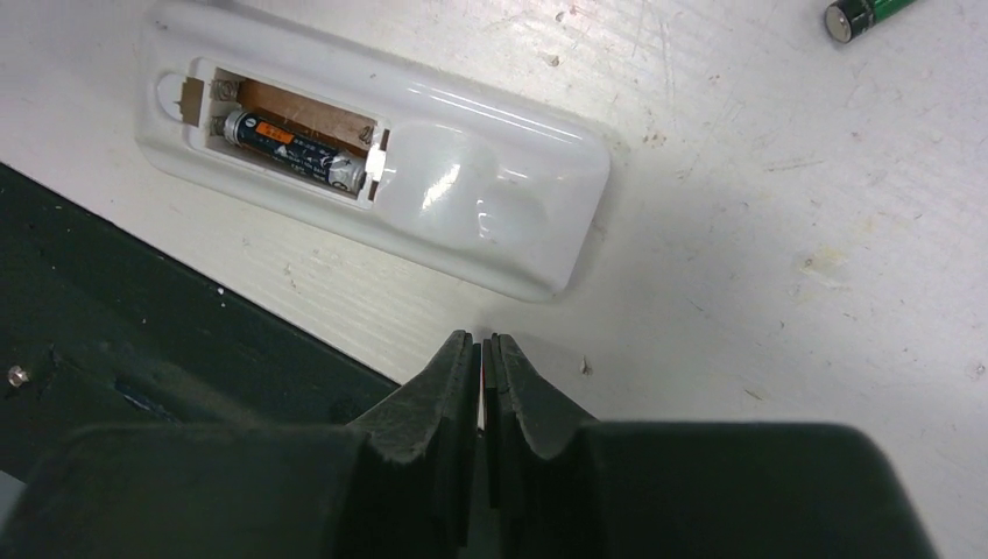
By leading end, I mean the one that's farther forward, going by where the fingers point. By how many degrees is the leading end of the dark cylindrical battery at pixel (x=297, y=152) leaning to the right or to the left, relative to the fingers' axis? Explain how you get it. Ends: left (x=225, y=120); right (x=362, y=180)
Axis, right to left (right, down, forward): x=-0.90, y=-0.41, z=0.13
Fingers: x=-0.01, y=-0.77, z=0.64
Result: to the left by 66 degrees
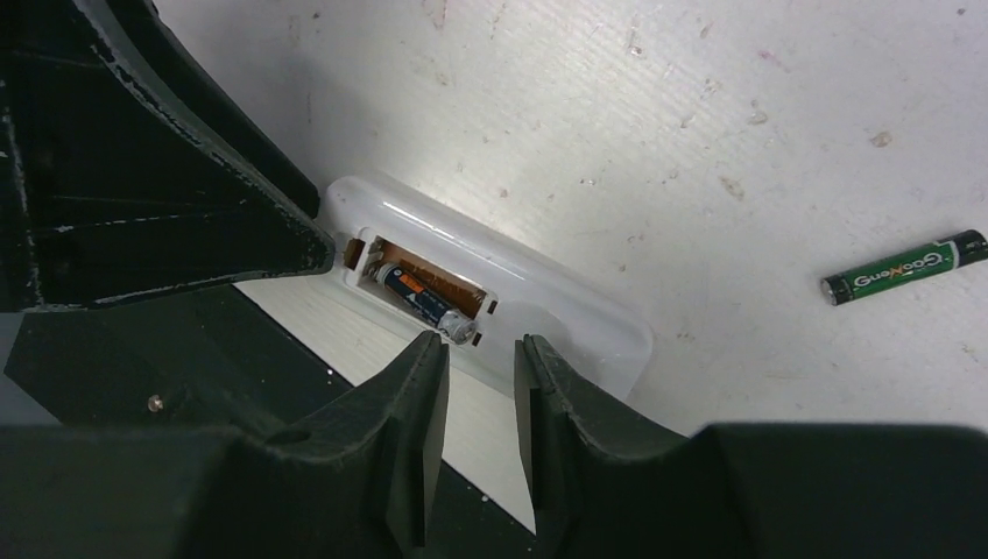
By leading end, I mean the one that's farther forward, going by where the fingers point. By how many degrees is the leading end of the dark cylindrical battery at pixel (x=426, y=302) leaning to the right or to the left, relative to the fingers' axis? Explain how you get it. Ends: left (x=380, y=266); right (x=470, y=339)
Axis, right to left (right, down, forward): x=-0.77, y=-0.58, z=0.26
Fingers: x=-0.01, y=-0.77, z=0.64
Result: to the left by 51 degrees
